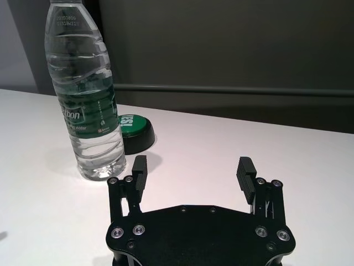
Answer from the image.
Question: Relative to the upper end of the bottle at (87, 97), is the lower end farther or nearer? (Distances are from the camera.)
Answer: Farther

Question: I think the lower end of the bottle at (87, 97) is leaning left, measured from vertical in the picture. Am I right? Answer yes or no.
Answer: No

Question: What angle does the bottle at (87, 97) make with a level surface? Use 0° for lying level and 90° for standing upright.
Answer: 88°

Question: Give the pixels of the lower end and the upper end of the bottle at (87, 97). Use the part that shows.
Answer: (104, 179) and (67, 0)

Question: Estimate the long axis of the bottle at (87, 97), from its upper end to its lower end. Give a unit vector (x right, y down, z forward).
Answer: x=0.01, y=0.88, z=0.47

